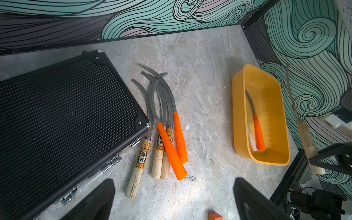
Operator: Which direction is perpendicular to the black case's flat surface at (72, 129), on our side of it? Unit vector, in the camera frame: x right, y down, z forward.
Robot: (0.42, -0.22, -0.88)
